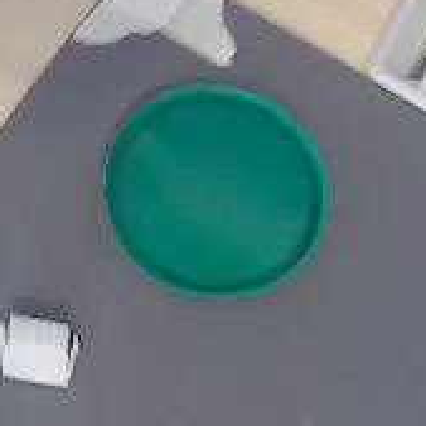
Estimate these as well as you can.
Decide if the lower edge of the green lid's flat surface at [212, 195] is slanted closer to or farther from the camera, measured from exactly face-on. Closer
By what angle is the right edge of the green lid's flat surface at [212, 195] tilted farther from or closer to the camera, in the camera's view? 6° farther
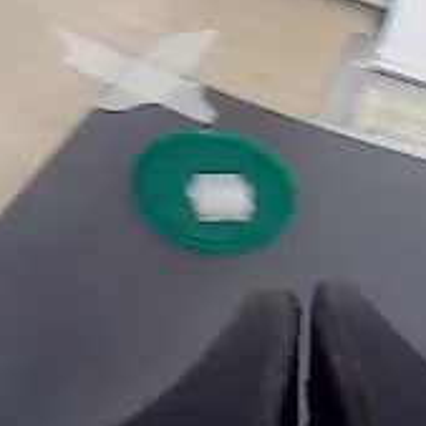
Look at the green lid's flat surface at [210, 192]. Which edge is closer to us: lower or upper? Lower
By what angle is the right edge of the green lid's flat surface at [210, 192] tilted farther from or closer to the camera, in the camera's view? 7° farther
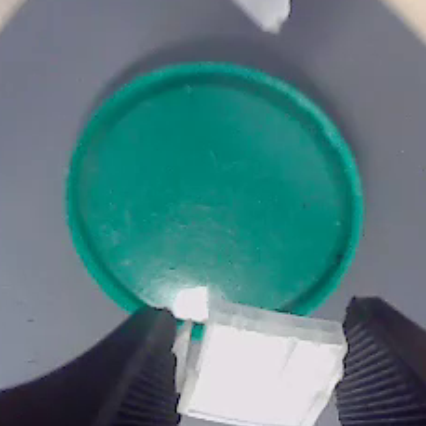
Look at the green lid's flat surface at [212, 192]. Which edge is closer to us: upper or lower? Upper
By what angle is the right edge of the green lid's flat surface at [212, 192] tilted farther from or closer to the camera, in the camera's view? 0°
